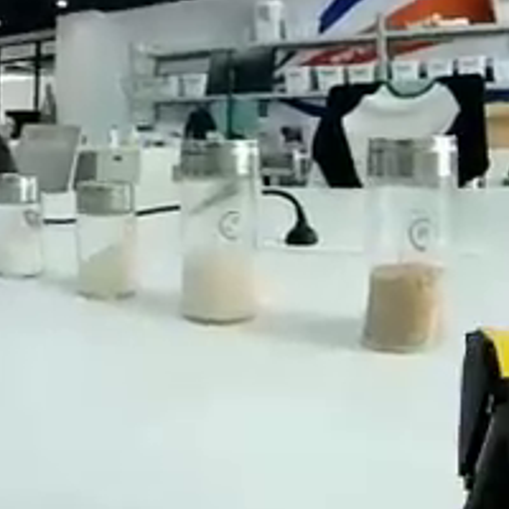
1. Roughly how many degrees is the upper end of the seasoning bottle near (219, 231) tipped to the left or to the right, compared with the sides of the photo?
2° right
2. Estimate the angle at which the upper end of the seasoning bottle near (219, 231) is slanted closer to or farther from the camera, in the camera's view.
11° closer
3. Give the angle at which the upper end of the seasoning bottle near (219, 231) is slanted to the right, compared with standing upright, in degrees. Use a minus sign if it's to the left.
2
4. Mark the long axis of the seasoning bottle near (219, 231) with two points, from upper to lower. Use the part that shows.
(222, 141) and (215, 322)
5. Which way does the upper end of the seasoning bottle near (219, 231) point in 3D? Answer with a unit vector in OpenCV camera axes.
[0.04, -0.97, -0.22]
